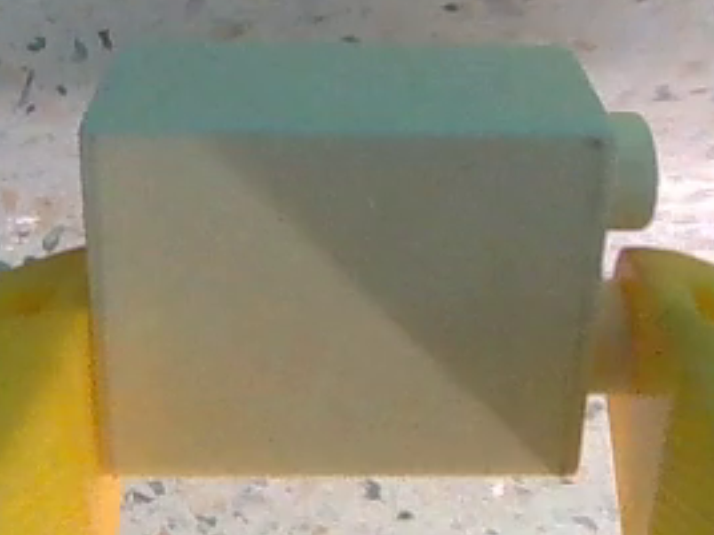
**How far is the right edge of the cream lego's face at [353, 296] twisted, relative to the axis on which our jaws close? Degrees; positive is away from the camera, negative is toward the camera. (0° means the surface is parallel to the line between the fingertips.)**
4

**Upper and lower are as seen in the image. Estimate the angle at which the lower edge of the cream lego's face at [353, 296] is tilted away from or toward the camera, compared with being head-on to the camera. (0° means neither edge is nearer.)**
33 degrees away

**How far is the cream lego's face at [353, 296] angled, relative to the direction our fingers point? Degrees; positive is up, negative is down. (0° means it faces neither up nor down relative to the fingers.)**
14

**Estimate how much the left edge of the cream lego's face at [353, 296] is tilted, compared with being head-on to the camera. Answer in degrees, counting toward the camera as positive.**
4

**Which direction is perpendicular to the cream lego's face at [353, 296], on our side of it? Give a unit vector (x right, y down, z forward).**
(0.06, 0.52, -0.85)

